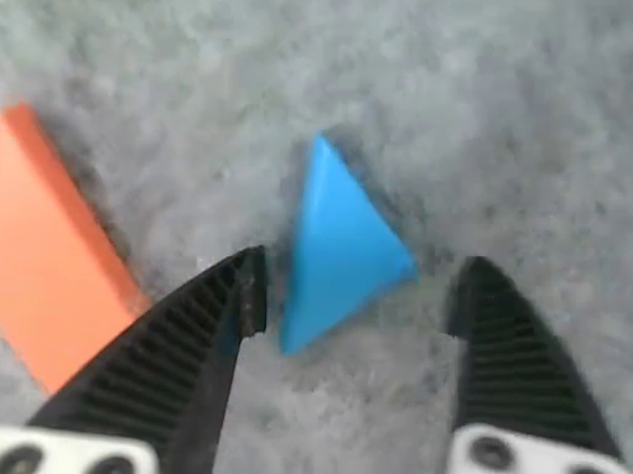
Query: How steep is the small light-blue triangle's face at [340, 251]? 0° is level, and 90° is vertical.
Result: 1 deg
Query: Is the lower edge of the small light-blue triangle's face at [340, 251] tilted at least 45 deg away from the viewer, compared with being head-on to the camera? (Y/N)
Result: N
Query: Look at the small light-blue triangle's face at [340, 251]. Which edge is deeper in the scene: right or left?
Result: the right edge
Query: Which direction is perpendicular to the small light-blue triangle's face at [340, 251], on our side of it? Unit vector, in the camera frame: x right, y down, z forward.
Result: (0.22, 0.41, -0.89)
